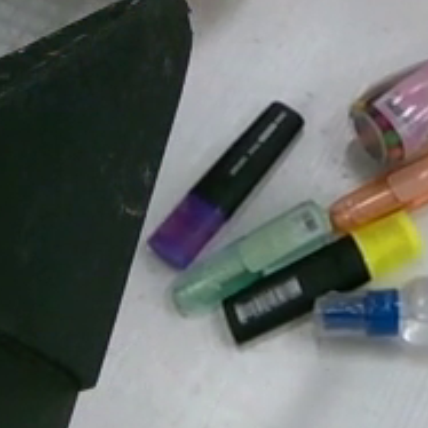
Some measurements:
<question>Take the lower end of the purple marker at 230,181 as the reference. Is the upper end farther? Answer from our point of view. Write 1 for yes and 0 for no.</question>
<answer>1</answer>
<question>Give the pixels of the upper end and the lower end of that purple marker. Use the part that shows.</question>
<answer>292,109 and 163,259</answer>
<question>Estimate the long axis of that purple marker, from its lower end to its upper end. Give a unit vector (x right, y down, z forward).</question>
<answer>x=0.62, y=-0.72, z=0.31</answer>
